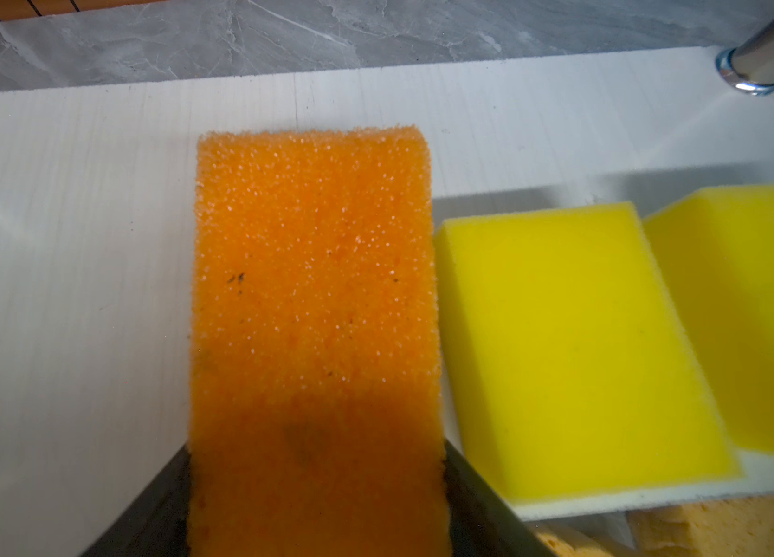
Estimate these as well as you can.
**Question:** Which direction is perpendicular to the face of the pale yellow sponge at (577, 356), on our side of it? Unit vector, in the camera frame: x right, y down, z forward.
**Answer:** [0.20, -0.29, -0.94]

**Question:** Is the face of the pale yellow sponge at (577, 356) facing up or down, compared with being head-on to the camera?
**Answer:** up

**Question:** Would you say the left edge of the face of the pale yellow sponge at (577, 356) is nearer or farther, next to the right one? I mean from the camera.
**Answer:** nearer

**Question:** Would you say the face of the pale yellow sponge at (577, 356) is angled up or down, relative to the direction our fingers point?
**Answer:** up

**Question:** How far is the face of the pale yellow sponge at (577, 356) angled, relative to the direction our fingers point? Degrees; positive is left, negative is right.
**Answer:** 1

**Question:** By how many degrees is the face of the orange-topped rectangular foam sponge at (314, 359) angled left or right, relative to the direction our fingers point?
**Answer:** left by 3°

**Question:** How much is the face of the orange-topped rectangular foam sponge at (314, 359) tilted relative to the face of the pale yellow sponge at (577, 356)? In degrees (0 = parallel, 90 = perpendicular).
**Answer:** 9°

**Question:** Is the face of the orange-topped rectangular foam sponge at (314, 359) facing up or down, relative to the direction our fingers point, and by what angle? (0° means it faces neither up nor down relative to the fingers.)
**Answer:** up by 35°

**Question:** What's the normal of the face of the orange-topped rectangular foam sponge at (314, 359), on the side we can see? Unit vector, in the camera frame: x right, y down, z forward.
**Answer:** [0.19, -0.14, -0.97]

